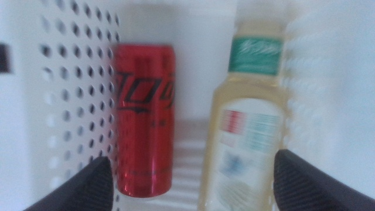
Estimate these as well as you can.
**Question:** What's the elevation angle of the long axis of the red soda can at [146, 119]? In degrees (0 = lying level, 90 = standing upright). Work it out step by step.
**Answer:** Ends: lower [144, 197]; upper [148, 44]
Axis, upper to lower (right, down, forward): x=-0.05, y=0.98, z=0.17
Up: x=-0.11, y=0.11, z=-0.99
Result: 3 degrees

